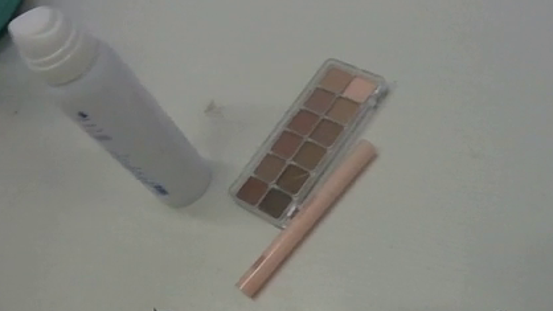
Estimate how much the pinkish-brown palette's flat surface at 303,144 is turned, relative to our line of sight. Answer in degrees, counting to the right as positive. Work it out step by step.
Normal (right, down, forward): x=-0.31, y=-0.55, z=-0.78
Result: -19
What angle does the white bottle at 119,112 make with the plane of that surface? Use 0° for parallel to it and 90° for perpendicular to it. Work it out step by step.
Ends: upper 25,10; lower 198,197
Axis, lower to upper (right, down, forward): x=-0.33, y=-0.56, z=-0.76
Other normal: x=-0.31, y=-0.55, z=-0.78
Result: 89°
